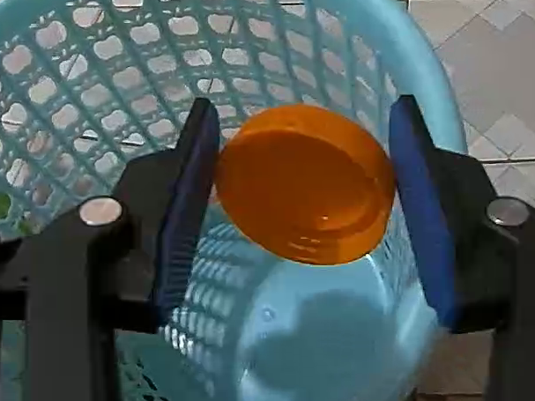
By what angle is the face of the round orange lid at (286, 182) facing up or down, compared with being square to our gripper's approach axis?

down by 1°

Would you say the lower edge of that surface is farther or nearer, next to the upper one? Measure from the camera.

farther

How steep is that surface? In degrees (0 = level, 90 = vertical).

64°

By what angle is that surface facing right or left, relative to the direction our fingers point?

left by 9°

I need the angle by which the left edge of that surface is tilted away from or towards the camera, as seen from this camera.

away from the camera by 14°

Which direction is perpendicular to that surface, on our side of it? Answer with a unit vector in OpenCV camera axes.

[-0.22, 0.64, -0.74]

